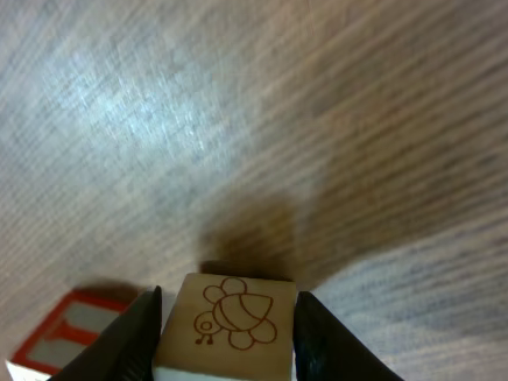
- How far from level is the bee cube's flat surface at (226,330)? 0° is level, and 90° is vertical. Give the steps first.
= Normal (right, down, forward): (0.07, -0.83, -0.56)
Up: (-0.22, 0.50, -0.84)
Result: 88°
